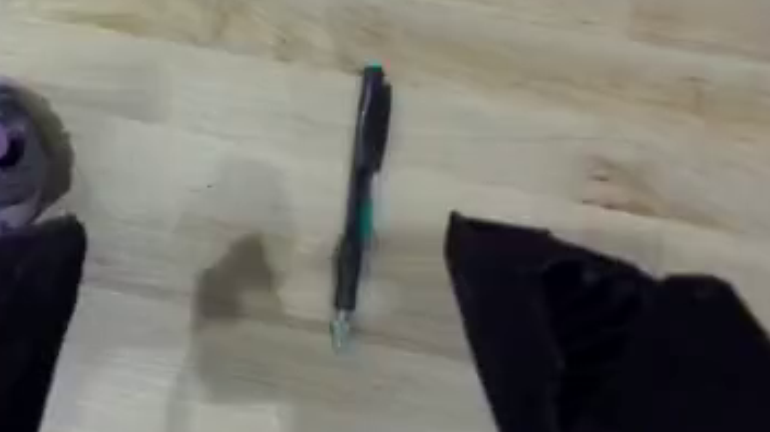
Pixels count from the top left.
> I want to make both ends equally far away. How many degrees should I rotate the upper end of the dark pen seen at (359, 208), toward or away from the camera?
turn it toward the camera by 8 degrees
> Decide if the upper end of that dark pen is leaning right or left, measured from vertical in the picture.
right
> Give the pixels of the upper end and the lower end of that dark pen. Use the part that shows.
(381, 66) and (337, 350)
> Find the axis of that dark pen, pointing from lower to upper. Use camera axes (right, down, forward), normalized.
[0.15, -0.98, 0.13]
